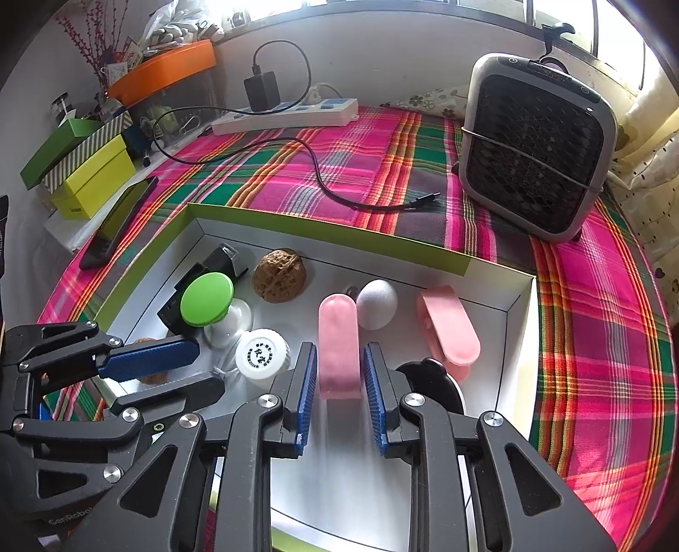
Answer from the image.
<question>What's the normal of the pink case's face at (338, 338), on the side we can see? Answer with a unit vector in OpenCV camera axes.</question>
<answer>[-0.09, -0.55, -0.83]</answer>
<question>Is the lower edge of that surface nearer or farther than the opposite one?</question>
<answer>nearer</answer>
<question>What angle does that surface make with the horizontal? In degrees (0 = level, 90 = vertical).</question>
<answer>4 degrees</answer>
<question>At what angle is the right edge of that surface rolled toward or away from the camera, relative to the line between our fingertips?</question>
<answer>6 degrees toward the camera</answer>
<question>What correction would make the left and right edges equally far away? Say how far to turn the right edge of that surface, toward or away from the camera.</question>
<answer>turn it 6 degrees away from the camera</answer>
